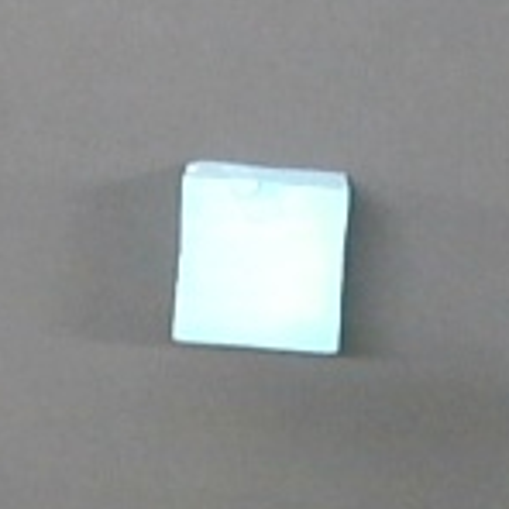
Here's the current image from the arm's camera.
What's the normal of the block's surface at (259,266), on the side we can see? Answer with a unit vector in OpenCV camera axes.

[-0.02, 0.10, -0.99]

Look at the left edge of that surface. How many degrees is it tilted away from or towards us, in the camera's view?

Away from us by 1 deg.

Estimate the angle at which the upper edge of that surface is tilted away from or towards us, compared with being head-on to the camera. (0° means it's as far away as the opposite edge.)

Towards us by 6 deg.

